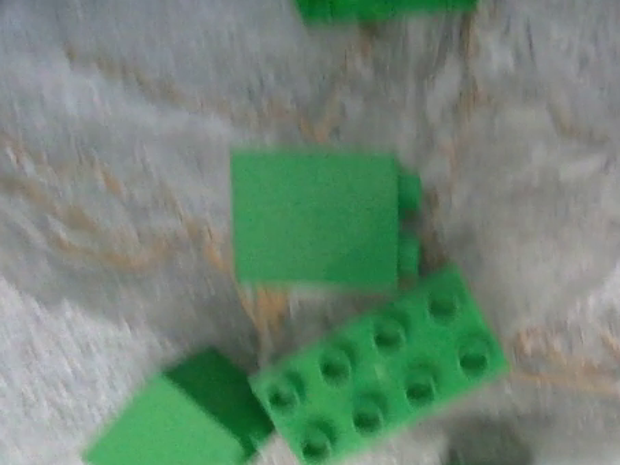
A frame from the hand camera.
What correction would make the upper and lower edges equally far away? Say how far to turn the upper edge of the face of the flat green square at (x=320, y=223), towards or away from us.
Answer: 0°.
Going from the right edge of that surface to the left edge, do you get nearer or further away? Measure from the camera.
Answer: Further away.
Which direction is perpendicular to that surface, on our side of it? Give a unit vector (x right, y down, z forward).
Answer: (-0.23, 0.01, -0.97)
